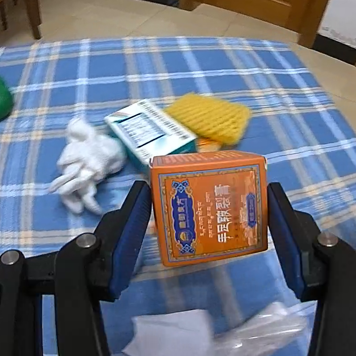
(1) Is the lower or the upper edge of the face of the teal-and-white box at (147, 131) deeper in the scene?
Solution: upper
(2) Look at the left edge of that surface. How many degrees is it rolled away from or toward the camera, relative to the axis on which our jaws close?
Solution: away by 3 degrees
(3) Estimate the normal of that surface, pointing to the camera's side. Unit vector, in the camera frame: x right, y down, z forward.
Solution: (-0.12, -0.66, -0.74)
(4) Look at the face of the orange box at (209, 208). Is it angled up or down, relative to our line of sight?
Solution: down
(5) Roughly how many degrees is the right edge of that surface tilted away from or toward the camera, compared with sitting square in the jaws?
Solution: away by 10 degrees
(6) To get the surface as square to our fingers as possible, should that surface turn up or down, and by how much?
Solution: turn it down by 21 degrees
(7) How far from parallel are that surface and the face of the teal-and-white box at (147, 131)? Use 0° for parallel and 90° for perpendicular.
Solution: 50 degrees
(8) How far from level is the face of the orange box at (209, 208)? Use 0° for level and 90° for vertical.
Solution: 40 degrees
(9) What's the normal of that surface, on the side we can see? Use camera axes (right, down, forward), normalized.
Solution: (0.06, 0.12, -0.99)
